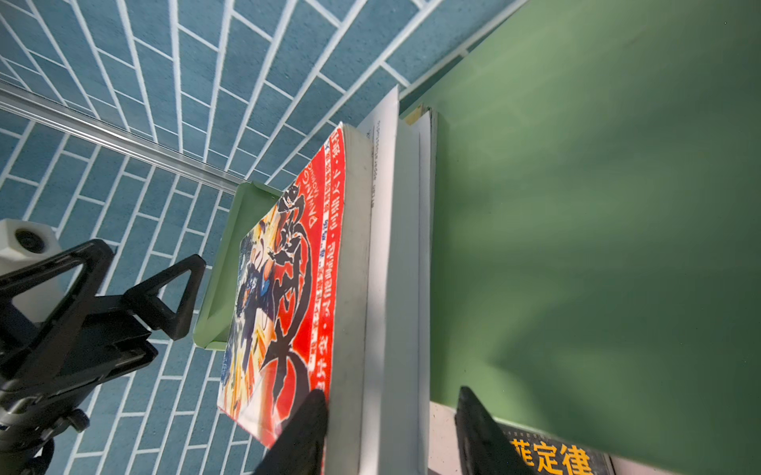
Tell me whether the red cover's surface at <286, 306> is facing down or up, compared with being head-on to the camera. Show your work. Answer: Normal (right, down, forward): (-0.77, -0.24, -0.59)
Result: up
